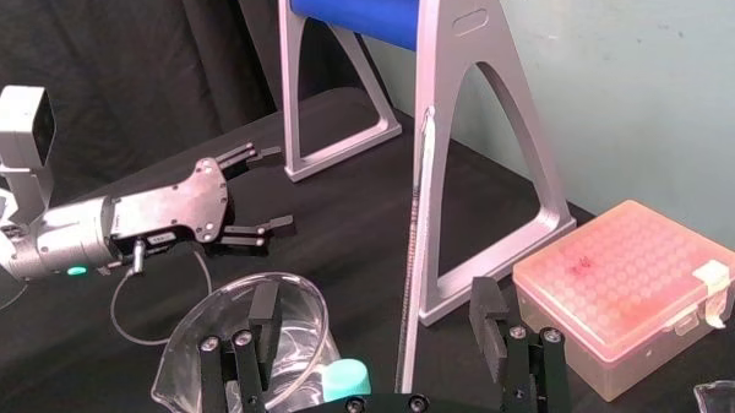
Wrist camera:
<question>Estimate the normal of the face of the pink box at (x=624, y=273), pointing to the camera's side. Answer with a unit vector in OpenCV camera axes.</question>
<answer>[-0.23, -0.76, -0.60]</answer>
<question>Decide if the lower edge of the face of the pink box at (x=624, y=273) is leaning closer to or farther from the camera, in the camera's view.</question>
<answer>Closer to the camera.</answer>
